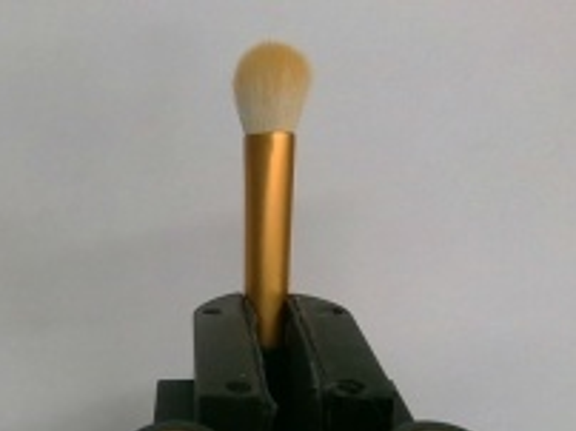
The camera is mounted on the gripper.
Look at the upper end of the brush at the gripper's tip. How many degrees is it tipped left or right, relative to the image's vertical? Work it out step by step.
Ends: upper x=271, y=44; lower x=265, y=349
Result: 1 degree right
